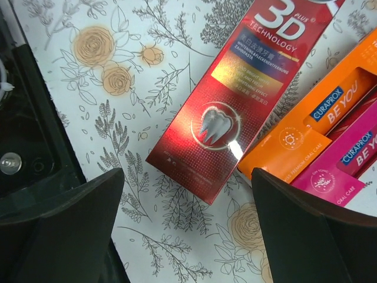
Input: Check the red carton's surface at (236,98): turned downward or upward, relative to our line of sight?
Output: upward
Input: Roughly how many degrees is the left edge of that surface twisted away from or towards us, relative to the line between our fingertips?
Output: 2° away from us
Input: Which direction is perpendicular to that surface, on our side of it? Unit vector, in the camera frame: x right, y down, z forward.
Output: (-0.04, -0.10, -0.99)
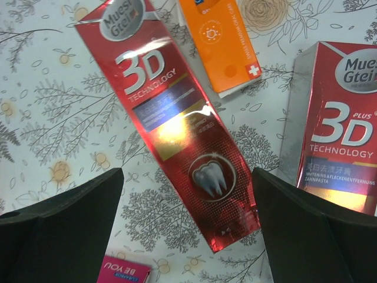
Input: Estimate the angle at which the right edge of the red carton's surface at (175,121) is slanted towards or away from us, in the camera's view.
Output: 8° towards us
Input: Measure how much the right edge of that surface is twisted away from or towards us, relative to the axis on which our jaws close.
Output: 5° towards us
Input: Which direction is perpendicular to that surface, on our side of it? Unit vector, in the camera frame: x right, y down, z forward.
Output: (-0.09, 0.05, -0.99)
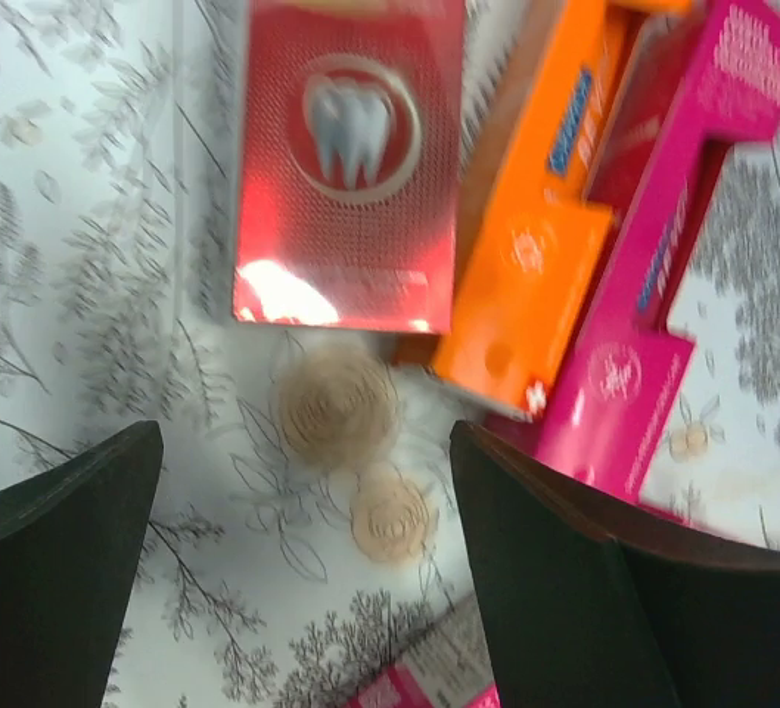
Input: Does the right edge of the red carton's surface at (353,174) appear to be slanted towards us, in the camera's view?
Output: no
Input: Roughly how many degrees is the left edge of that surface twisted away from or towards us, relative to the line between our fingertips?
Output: 9° towards us
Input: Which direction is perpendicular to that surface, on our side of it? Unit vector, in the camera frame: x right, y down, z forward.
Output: (0.29, 0.04, -0.96)
